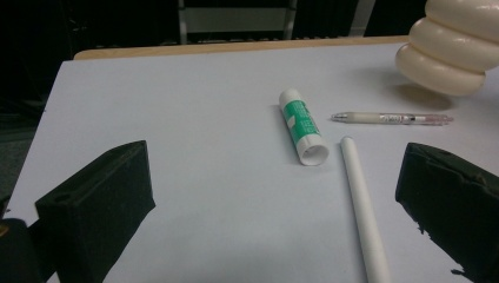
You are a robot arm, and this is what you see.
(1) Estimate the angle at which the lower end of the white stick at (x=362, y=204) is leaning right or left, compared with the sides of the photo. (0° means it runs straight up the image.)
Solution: right by 13°
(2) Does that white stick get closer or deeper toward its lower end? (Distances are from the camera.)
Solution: closer
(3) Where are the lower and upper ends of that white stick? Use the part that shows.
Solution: (x=380, y=282) and (x=346, y=136)
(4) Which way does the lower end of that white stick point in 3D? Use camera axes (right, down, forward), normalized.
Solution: [-0.14, 0.62, -0.77]
